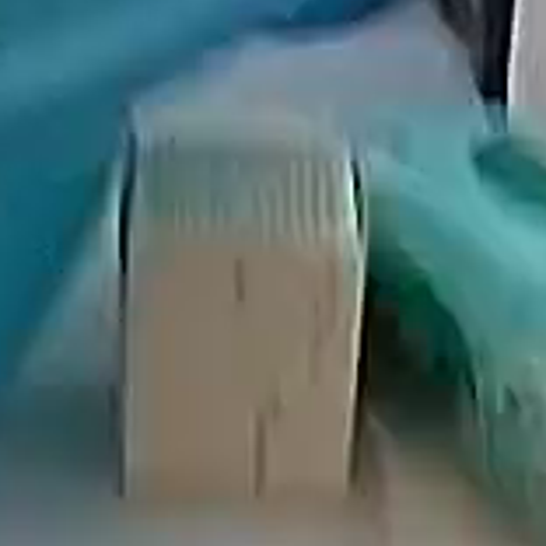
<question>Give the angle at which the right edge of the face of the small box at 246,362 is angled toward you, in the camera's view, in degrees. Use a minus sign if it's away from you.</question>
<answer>-1</answer>
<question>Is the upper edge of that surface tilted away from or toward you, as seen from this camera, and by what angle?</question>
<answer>toward by 26°</answer>
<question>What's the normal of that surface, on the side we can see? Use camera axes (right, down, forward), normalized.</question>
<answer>(0.03, 0.40, -0.92)</answer>
